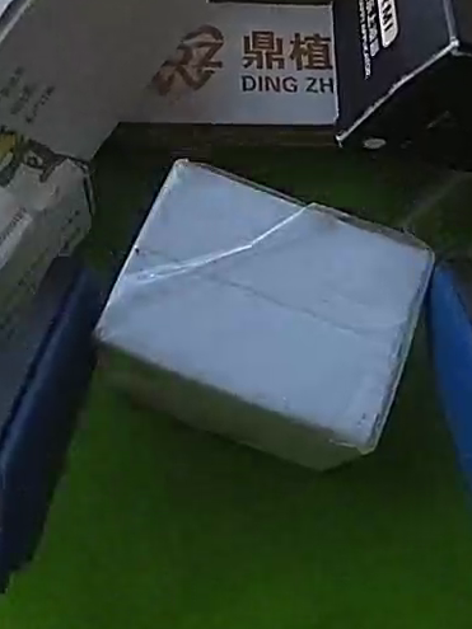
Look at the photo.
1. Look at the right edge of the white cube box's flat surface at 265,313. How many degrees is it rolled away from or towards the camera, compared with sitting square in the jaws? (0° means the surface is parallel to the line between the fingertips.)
Away from the camera by 5°.
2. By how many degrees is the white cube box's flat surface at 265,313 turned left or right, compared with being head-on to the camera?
Right by 6°.
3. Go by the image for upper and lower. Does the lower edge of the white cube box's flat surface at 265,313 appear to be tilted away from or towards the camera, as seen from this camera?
Towards the camera.
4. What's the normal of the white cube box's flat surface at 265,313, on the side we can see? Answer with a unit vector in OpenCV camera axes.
x=0.07, y=-0.26, z=-0.96
